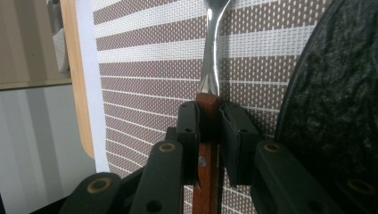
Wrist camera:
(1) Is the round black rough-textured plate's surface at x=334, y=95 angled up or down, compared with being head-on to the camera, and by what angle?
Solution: Down by 11 deg
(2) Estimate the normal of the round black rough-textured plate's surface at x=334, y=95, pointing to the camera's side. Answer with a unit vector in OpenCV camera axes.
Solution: x=-0.40, y=0.23, z=-0.89
